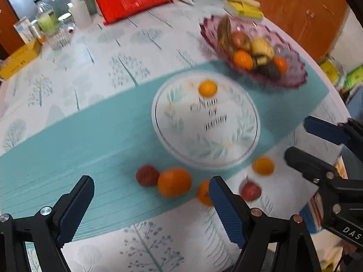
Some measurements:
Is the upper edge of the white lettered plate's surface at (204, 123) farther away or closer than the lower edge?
Farther away.
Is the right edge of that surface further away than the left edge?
Yes.
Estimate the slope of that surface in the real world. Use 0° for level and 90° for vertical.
0°.
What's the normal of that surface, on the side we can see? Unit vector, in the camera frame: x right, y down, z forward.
x=0.08, y=-0.41, z=-0.91
